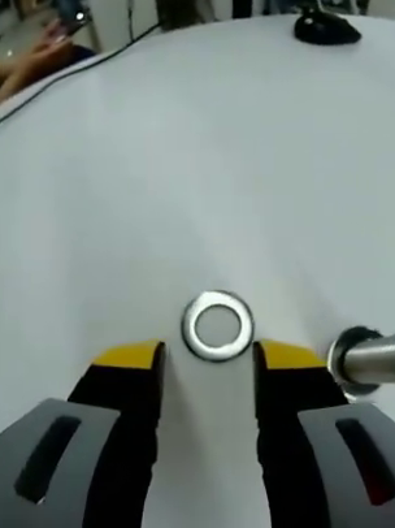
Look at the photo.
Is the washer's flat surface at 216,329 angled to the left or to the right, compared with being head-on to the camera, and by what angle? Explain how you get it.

Normal (right, down, forward): x=-0.08, y=-0.34, z=-0.94
Result: left by 1°

